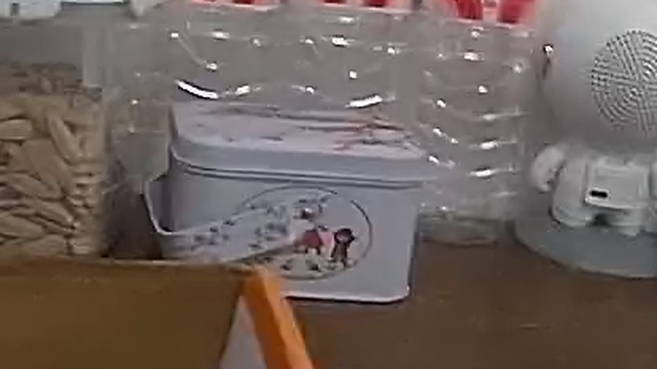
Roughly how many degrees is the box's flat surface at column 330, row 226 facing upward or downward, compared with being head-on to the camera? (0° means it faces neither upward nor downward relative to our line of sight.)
16° down.
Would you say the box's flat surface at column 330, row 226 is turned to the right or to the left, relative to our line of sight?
Right.
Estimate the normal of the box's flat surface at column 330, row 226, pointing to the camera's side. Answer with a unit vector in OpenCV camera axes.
(0.28, 0.22, -0.93)
